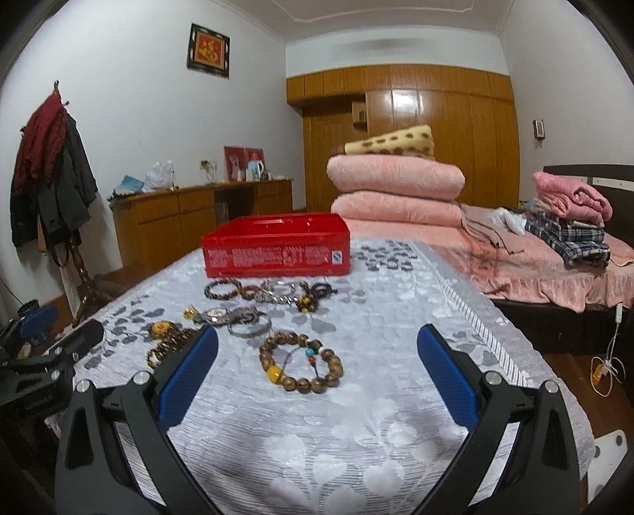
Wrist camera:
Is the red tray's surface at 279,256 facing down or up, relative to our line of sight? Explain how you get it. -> Normal (right, down, forward): (0.00, 0.29, -0.96)
Result: down
